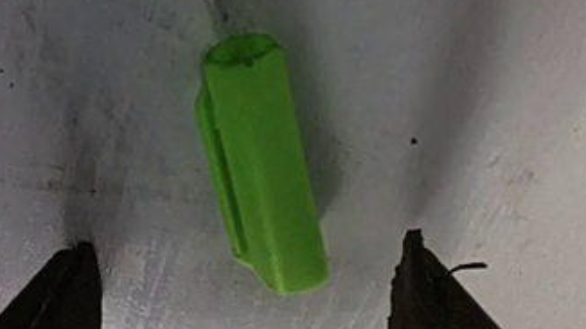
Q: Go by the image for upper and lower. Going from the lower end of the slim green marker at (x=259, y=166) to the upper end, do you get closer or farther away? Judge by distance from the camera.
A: closer
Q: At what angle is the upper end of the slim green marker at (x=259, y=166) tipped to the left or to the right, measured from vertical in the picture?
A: 16° to the left
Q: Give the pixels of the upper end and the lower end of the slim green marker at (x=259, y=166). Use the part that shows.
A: (x=224, y=39) and (x=295, y=293)
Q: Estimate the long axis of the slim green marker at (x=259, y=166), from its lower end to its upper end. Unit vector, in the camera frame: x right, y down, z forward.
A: x=-0.22, y=-0.86, z=-0.46
